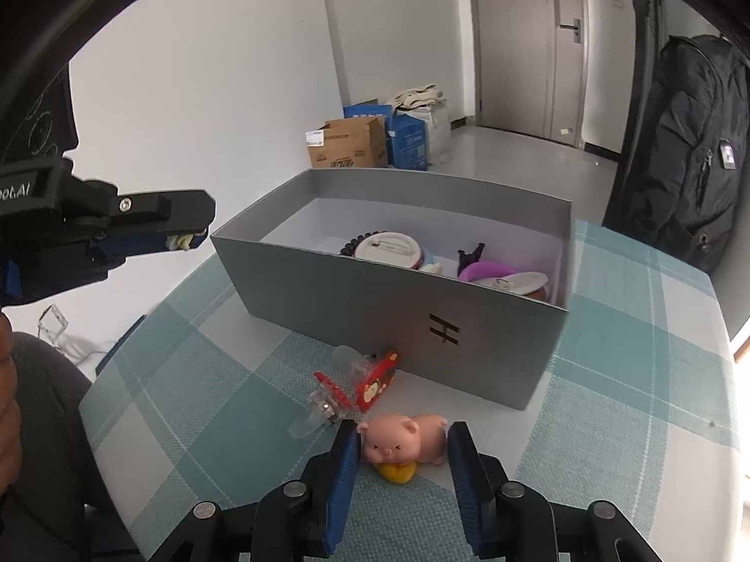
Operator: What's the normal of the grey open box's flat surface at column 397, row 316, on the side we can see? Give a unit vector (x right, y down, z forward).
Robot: [-0.48, 0.59, -0.65]
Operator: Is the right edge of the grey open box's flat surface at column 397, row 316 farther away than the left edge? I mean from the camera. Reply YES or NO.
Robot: NO
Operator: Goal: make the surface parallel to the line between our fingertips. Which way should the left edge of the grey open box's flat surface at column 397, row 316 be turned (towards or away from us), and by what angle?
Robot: Turn it 25 degrees towards us.
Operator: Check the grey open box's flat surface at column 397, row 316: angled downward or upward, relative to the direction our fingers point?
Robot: Downward.
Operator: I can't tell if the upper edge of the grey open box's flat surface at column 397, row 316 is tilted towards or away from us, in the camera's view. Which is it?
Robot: Towards us.
